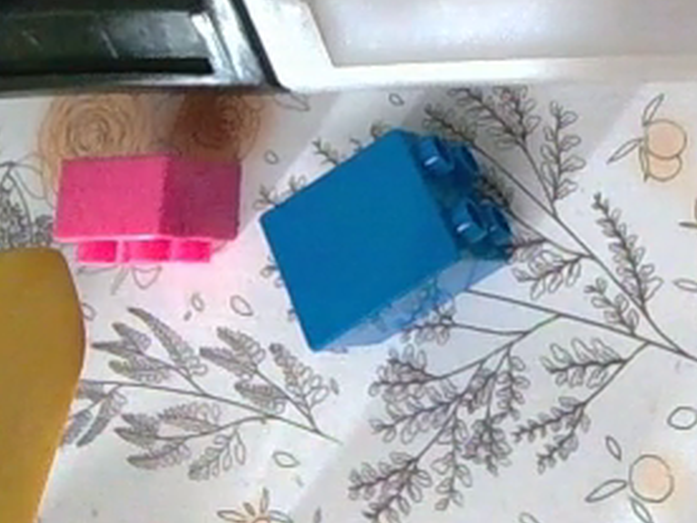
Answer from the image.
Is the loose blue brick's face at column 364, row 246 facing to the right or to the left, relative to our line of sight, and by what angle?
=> To the left by 26°.
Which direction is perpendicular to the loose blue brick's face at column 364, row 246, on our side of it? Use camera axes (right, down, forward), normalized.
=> [-0.46, -0.01, -0.89]
